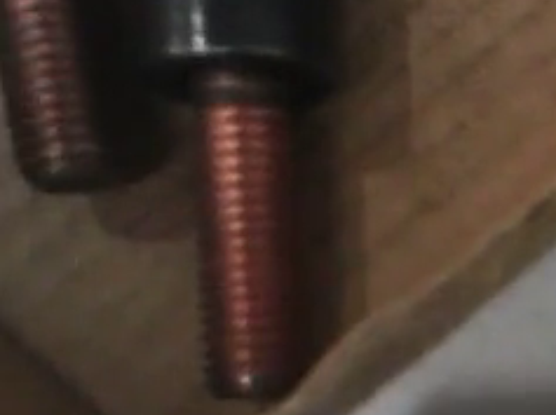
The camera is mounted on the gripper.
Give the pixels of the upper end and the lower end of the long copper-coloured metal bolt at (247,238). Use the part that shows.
(241,71) and (252,400)
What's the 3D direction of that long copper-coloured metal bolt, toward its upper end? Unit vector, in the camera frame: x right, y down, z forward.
x=0.00, y=-0.99, z=0.12
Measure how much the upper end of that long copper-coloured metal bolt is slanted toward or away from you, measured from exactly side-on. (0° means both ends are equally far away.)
away by 5°
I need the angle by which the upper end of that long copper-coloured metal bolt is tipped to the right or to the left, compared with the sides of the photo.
left by 2°
